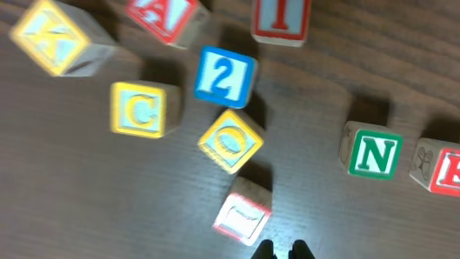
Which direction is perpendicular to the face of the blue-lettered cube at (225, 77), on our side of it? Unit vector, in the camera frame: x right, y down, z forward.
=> [-0.17, 0.18, -0.97]
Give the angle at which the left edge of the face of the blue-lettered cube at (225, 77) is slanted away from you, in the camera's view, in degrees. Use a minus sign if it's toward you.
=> 10
